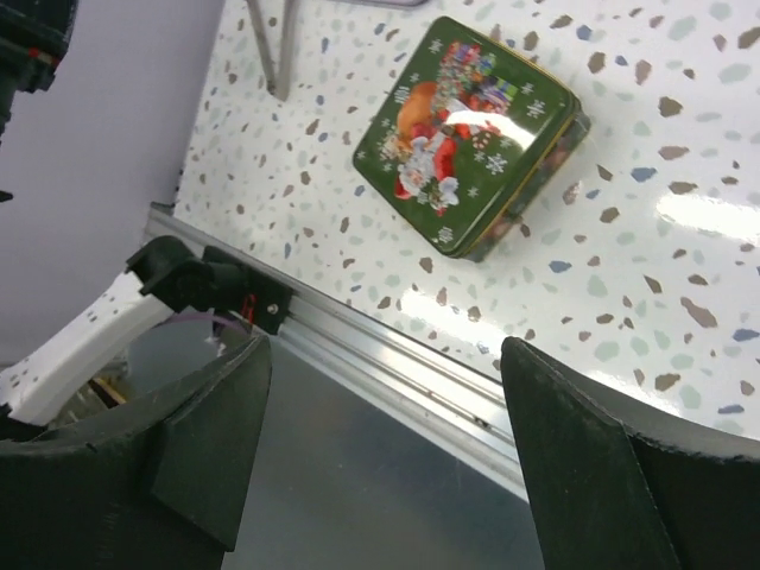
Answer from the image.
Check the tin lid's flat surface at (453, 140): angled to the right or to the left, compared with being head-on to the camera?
Left.
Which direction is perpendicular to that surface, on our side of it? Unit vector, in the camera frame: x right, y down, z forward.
[-0.61, -0.03, -0.79]
